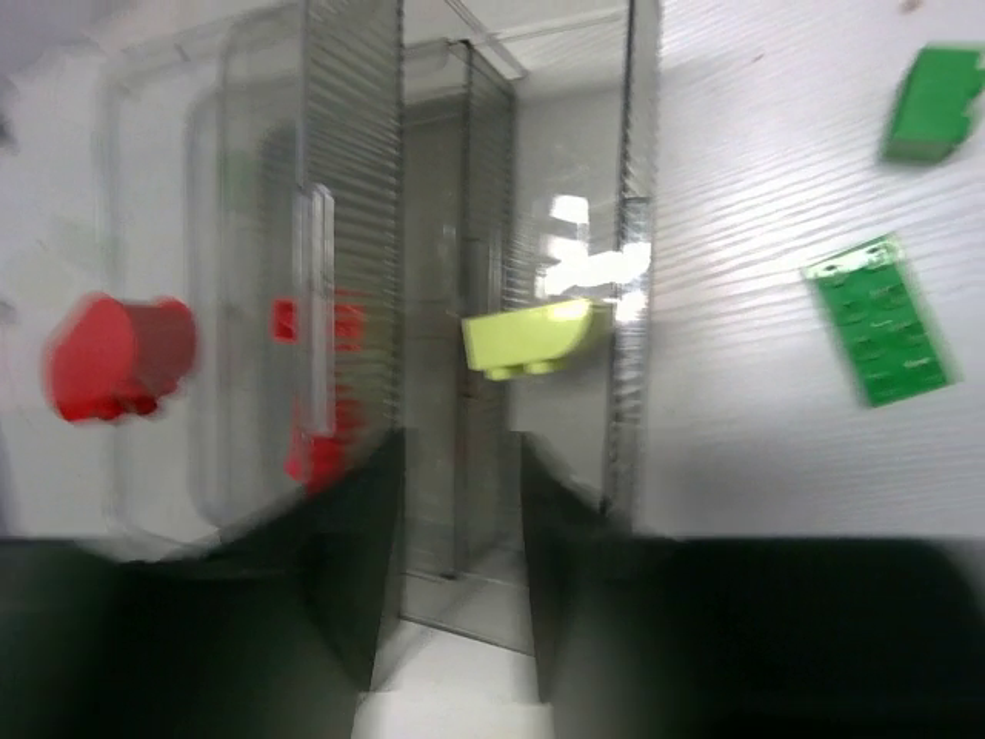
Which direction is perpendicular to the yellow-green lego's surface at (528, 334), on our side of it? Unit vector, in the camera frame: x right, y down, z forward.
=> [-0.39, 0.01, -0.92]
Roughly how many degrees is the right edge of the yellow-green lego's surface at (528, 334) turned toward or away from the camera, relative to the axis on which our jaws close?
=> 23 degrees toward.
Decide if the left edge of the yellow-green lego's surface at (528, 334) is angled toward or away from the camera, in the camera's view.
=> Away.
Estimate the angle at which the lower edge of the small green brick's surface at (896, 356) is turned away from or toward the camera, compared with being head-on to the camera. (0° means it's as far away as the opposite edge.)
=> 6 degrees away.
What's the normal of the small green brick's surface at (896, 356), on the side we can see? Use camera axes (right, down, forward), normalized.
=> [-0.42, 0.12, -0.90]
